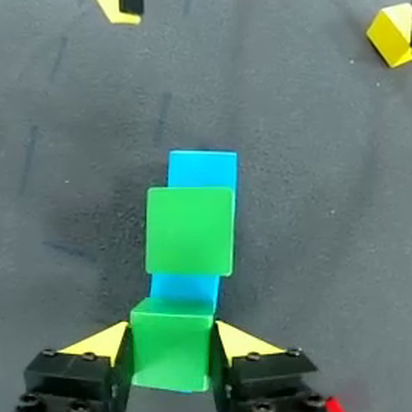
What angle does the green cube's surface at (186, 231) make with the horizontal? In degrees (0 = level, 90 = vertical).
5°.
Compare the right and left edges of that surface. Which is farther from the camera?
Left.
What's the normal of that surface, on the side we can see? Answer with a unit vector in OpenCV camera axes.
x=-0.10, y=-0.02, z=-0.99
